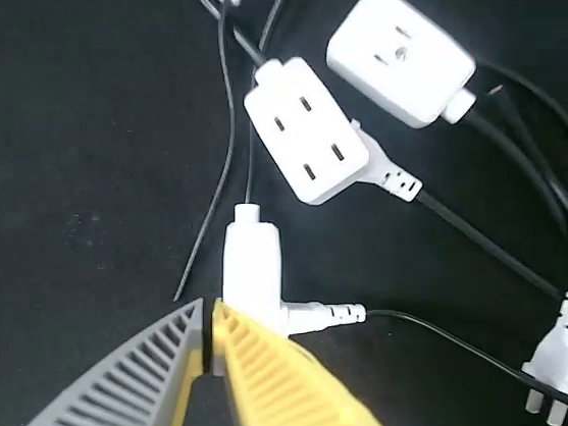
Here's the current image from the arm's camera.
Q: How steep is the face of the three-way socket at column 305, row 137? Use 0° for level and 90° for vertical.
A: 10°.
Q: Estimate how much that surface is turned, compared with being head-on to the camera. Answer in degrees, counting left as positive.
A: 8
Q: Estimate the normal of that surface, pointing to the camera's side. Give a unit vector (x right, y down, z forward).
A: [-0.17, -0.01, -0.99]
